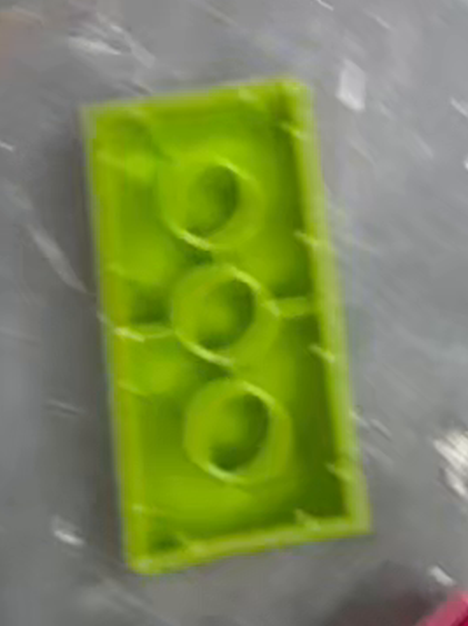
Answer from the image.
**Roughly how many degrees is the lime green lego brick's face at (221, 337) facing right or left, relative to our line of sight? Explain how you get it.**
Normal (right, down, forward): (-0.14, -0.19, -0.97)
Result: 8° left

